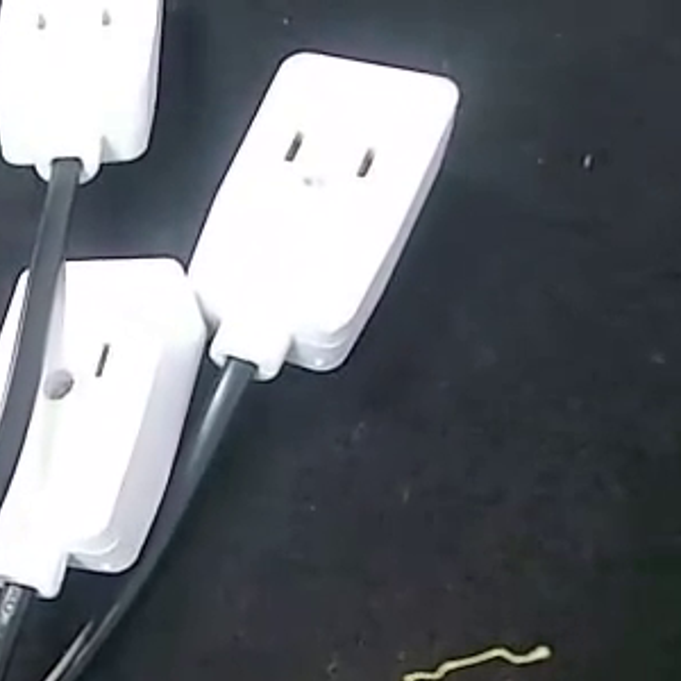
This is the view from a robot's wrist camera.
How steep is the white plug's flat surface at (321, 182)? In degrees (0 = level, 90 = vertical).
3 degrees
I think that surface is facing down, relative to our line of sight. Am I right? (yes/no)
no
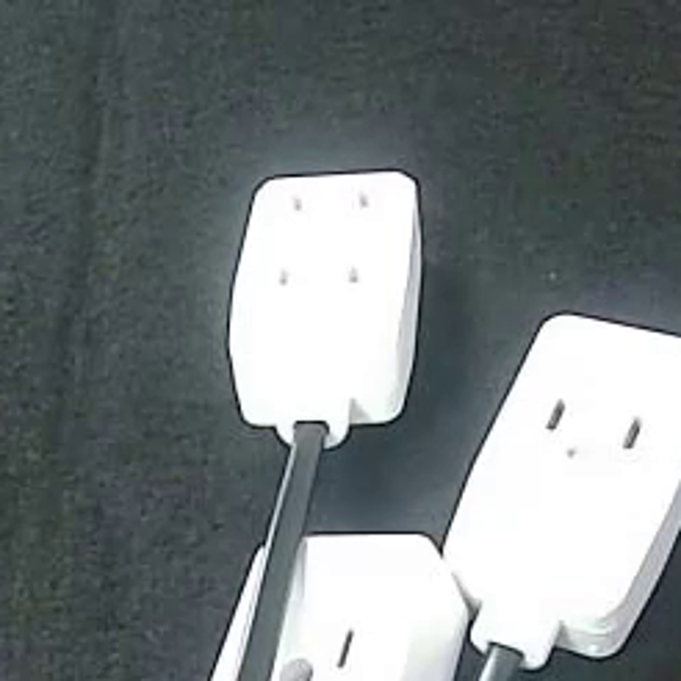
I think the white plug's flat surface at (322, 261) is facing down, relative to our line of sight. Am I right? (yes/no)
no
